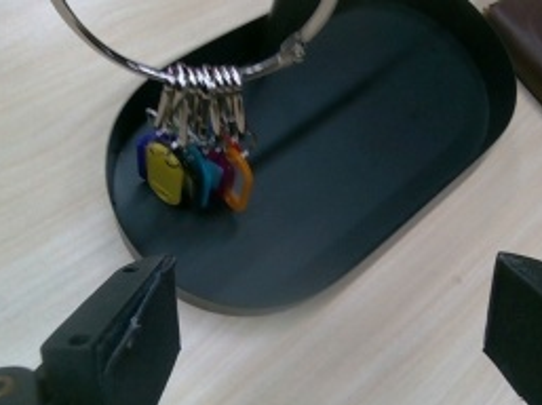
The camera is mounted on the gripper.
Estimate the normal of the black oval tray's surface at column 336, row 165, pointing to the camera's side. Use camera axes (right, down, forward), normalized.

(0.21, -0.37, -0.91)

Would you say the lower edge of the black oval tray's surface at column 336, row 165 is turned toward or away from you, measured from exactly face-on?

Toward me

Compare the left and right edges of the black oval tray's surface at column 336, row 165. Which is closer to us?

The left edge

